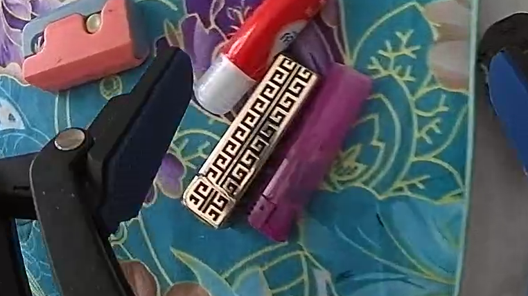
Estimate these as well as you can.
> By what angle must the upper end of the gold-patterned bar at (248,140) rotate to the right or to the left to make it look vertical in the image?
Turn it 34° left
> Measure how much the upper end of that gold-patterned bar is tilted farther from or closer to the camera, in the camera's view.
5° closer
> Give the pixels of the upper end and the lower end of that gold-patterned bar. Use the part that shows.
(300,63) and (197,216)
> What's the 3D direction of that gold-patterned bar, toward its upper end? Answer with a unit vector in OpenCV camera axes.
[0.54, -0.84, -0.08]
